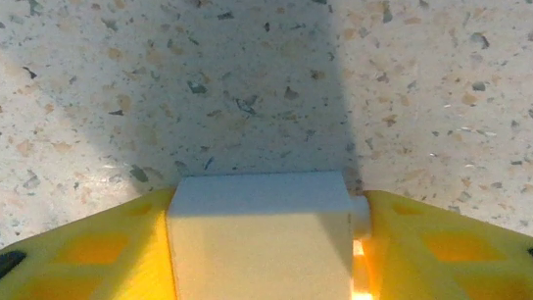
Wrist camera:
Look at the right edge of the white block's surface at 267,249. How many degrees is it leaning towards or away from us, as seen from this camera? 0°
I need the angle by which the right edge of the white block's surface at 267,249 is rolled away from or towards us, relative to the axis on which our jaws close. 0°
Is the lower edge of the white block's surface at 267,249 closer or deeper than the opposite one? deeper
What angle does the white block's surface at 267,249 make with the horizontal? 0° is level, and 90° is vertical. 3°
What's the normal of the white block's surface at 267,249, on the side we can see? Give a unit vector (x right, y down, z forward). (-0.01, 0.38, -0.93)
